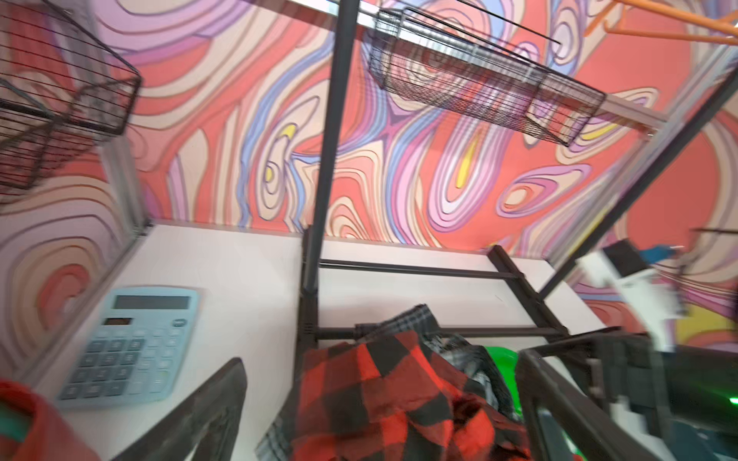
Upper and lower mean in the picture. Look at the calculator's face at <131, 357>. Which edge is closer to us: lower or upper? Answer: lower
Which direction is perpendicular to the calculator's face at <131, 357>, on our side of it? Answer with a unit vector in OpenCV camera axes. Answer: [0.28, -0.67, -0.68]
